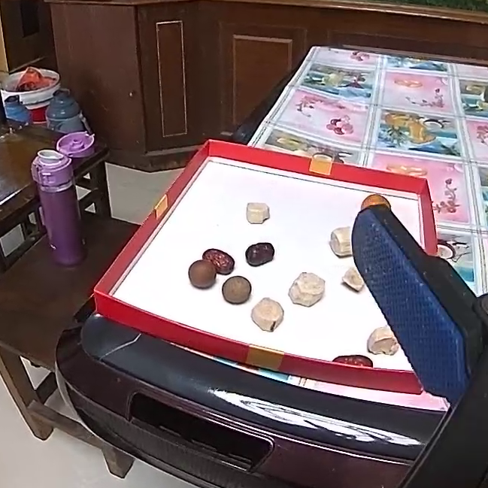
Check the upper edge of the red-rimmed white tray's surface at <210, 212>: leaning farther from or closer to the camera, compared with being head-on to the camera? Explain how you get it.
Normal (right, down, forward): x=0.08, y=-0.74, z=-0.67
Result: Farther from the camera

